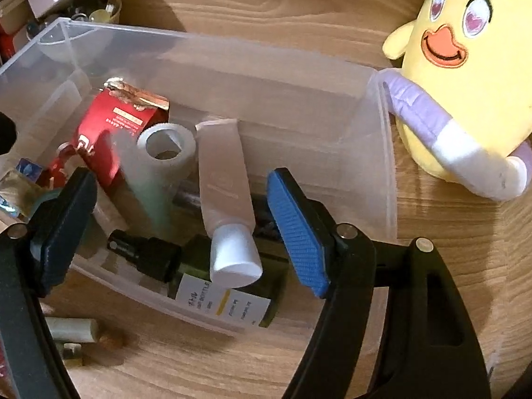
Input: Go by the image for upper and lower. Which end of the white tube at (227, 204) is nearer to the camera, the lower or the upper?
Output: lower
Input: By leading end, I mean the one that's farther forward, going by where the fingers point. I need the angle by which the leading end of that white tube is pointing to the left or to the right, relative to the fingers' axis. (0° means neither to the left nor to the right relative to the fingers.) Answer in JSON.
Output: {"direction": "right", "degrees": 2}
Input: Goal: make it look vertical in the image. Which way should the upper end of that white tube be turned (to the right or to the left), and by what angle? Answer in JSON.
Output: {"turn": "right", "degrees": 9}
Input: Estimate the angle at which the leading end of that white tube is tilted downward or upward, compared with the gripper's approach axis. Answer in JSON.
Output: {"direction": "up", "degrees": 4}
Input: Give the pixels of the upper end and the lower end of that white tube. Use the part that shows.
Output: (213, 119) and (239, 287)
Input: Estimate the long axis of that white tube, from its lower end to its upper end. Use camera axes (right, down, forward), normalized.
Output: x=-0.22, y=-0.62, z=0.75
